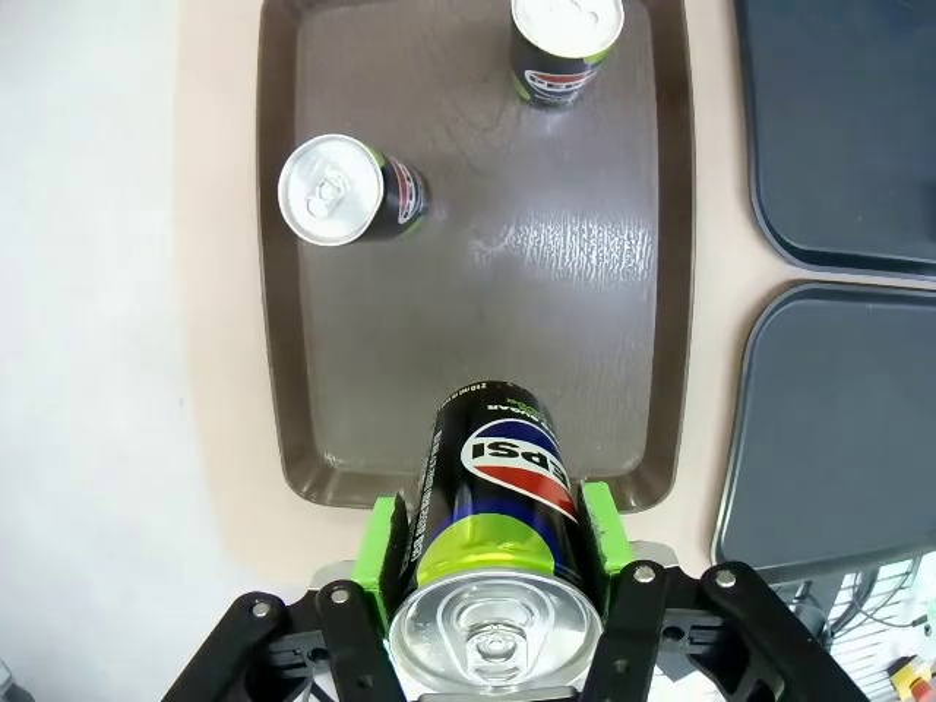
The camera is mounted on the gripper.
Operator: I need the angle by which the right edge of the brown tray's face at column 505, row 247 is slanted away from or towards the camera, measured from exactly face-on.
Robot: 0°
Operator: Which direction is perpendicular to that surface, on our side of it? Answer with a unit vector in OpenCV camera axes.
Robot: (-0.08, 0.24, -0.97)
